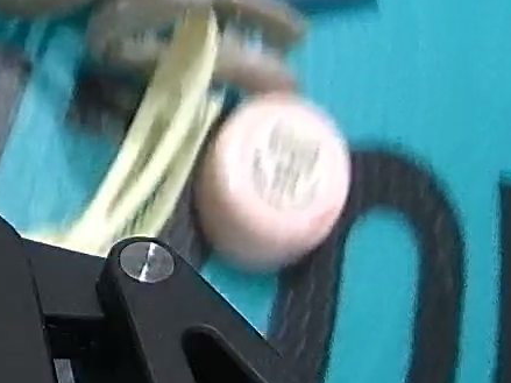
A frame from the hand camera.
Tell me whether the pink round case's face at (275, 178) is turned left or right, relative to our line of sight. Right
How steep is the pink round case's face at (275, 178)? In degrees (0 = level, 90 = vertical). 2°
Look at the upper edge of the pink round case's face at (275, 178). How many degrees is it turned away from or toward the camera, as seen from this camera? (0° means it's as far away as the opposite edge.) 27° away
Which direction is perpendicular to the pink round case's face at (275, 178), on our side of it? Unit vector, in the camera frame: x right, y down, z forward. x=0.39, y=-0.40, z=-0.83
